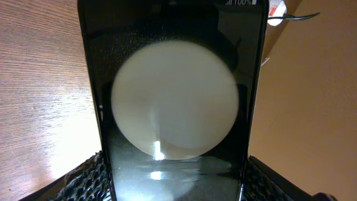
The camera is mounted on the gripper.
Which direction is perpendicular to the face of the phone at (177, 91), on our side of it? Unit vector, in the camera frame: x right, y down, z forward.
x=0.03, y=0.30, z=-0.95
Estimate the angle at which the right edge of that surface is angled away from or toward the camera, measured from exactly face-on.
2° away
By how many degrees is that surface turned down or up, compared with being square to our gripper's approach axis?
9° up
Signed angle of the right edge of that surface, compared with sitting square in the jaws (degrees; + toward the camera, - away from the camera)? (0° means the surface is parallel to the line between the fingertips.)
-2
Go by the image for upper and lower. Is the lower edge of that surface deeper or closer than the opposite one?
Deeper
